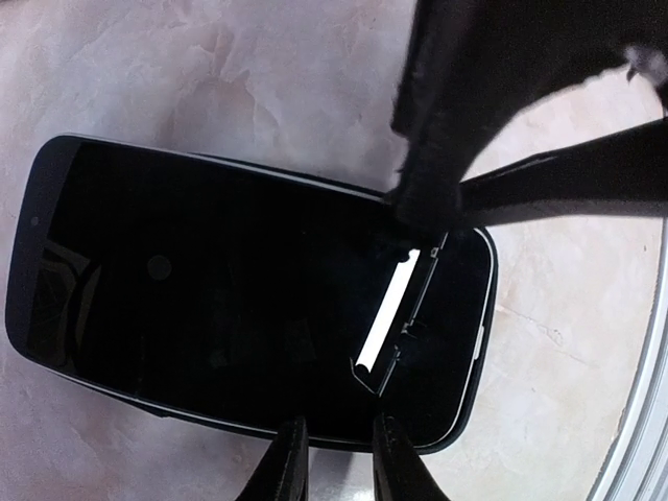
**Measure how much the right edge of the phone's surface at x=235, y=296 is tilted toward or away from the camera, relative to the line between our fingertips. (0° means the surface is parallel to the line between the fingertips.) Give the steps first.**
Normal (right, down, forward): (0.09, -0.11, -0.99)
Line between the fingertips: (1.00, -0.02, -0.01)
Result: 6 deg away

